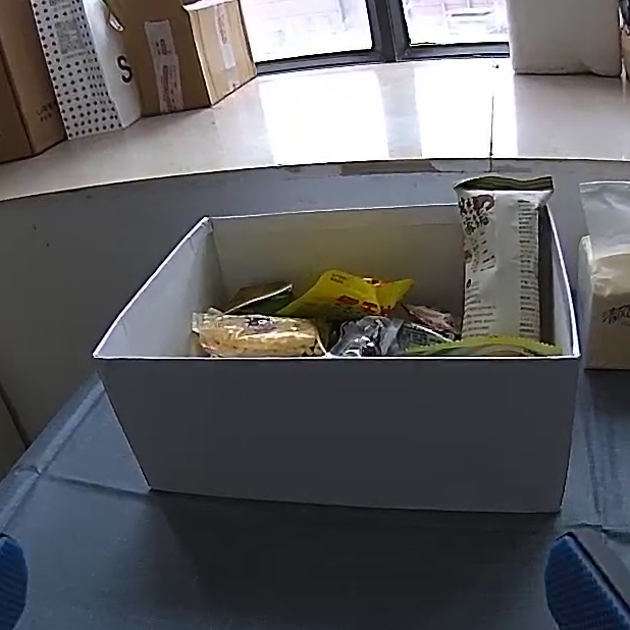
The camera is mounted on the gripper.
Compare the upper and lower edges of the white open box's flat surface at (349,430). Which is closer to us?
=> the upper edge
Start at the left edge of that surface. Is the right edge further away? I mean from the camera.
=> no
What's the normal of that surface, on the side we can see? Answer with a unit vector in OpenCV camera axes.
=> x=-0.21, y=0.54, z=-0.81
